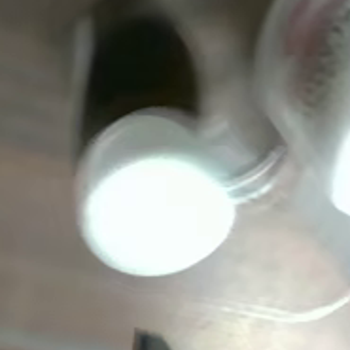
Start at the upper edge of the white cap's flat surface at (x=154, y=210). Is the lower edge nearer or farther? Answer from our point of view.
farther
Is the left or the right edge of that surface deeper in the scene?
the right edge
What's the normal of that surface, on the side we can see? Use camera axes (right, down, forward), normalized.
[0.23, 0.39, -0.89]
